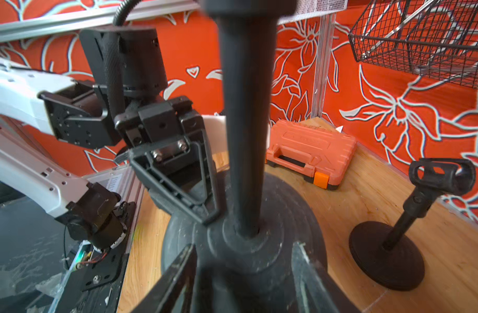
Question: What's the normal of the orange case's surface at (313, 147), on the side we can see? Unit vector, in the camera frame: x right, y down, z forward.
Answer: (-0.16, -0.77, -0.61)

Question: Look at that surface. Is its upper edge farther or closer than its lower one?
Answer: Farther

